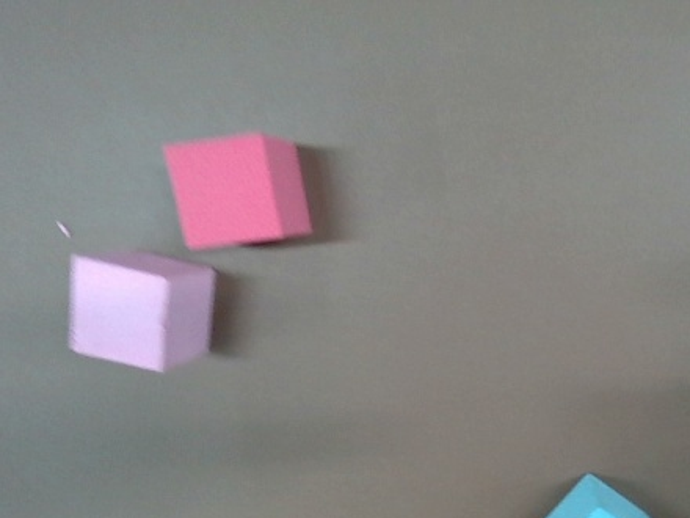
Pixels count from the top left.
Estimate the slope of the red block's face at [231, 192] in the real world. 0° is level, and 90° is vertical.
2 degrees
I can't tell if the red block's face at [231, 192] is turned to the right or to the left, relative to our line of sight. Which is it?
to the left
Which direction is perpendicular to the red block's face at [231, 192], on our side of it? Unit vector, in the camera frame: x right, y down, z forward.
(-0.27, 0.04, -0.96)
